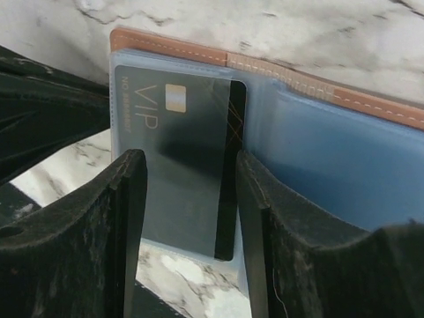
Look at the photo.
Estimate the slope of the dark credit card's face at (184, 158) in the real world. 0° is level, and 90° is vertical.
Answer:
10°
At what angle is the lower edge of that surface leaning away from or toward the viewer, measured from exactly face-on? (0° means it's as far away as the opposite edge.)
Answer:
29° away from the viewer
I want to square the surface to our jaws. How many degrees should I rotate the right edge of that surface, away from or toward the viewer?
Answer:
turn it 22° away from the viewer
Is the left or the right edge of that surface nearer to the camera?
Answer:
the right edge
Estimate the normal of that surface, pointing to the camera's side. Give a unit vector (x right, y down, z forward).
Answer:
[-0.36, 0.44, -0.82]
